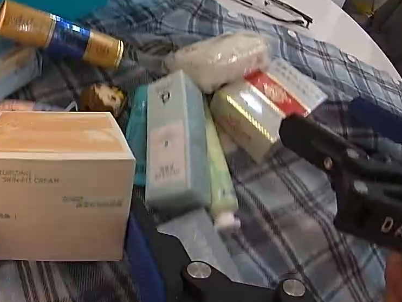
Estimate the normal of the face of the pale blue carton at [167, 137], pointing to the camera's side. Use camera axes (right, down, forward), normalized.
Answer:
x=-0.44, y=-0.41, z=-0.80
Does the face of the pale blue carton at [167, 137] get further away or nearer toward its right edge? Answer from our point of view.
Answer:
Nearer.
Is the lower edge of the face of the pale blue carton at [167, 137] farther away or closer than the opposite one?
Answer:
Closer.
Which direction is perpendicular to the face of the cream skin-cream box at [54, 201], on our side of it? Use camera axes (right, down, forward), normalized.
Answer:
x=0.42, y=0.28, z=-0.86
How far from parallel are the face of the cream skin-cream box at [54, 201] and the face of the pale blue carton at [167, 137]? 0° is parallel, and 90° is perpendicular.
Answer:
67 deg.
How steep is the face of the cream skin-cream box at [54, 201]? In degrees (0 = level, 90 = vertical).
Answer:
51 deg.
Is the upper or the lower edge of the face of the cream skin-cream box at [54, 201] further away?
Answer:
Lower.
